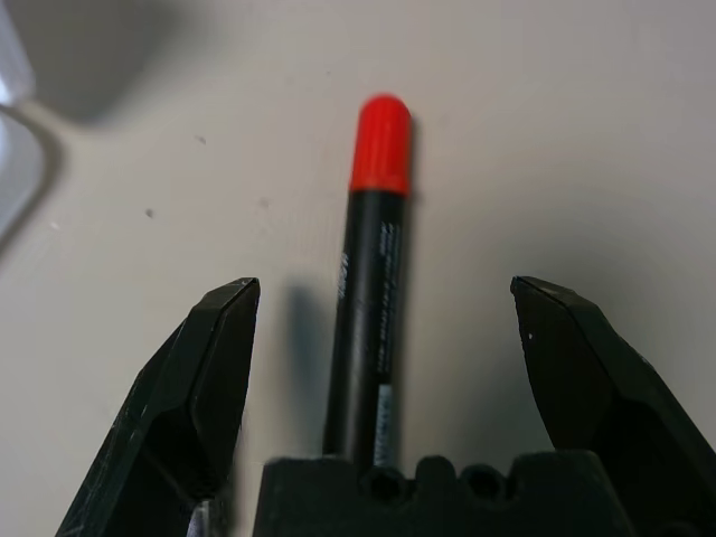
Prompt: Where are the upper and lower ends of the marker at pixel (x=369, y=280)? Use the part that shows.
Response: (x=388, y=95) and (x=349, y=468)

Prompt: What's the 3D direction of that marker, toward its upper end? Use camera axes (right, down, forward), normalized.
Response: [0.11, -0.98, 0.16]

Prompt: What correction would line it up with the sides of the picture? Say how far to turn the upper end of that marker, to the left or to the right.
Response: Turn it to the left by 6 degrees.

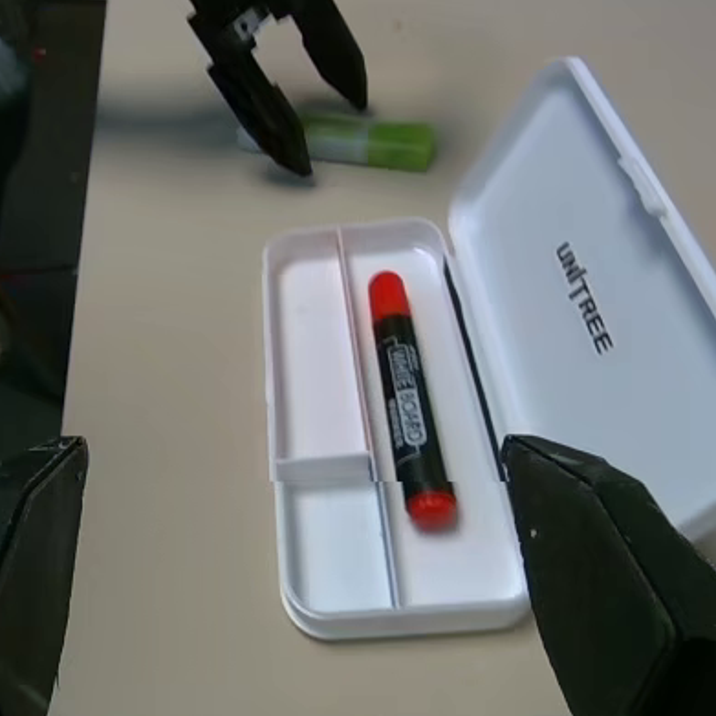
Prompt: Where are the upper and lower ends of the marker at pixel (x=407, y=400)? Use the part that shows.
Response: (x=380, y=272) and (x=434, y=530)

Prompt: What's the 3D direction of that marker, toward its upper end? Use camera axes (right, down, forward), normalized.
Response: [-0.12, -0.74, 0.67]

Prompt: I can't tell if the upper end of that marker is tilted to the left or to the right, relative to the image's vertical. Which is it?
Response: To the left.

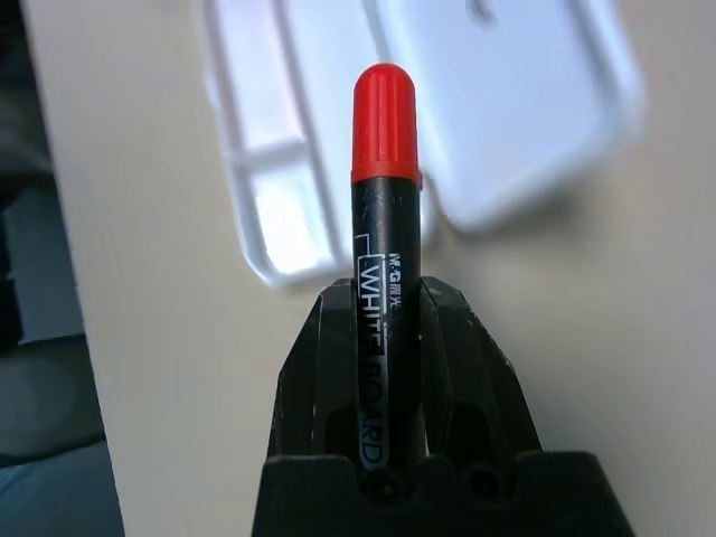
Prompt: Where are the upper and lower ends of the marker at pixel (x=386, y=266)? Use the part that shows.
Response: (x=379, y=64) and (x=392, y=469)

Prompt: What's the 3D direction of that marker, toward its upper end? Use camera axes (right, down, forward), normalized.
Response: [-0.03, -0.99, 0.10]

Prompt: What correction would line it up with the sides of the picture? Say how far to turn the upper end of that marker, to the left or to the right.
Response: Turn it to the right by 2 degrees.

